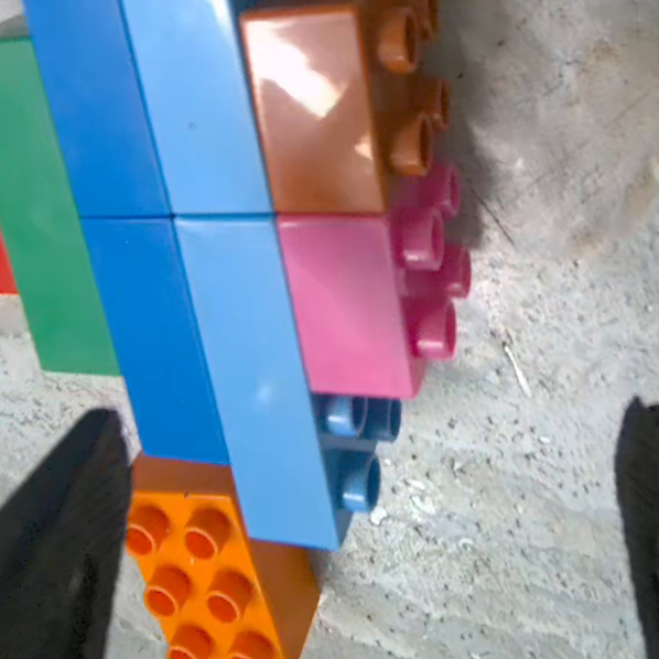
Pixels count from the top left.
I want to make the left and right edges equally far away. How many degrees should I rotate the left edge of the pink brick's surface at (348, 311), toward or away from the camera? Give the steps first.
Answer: Normal (right, down, forward): x=-0.27, y=0.59, z=-0.76
Result: Turn it 18 deg toward the camera.
